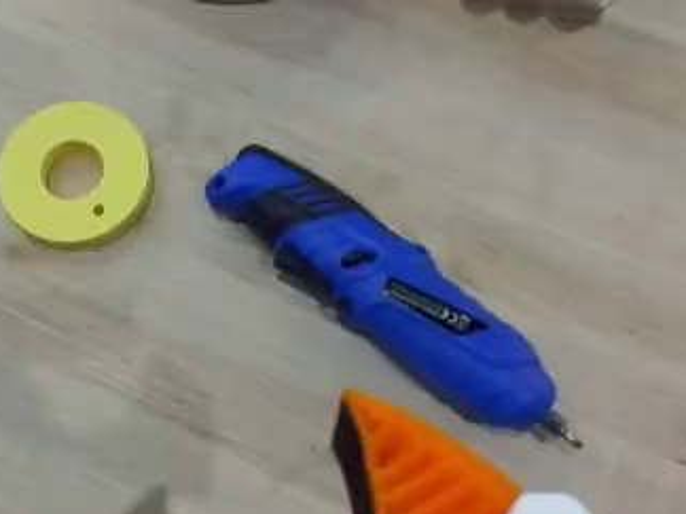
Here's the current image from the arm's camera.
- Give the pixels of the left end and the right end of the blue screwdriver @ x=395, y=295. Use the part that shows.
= x=229, y=156 and x=577, y=450
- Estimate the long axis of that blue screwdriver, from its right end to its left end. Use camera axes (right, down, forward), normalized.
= (-0.74, -0.65, 0.18)
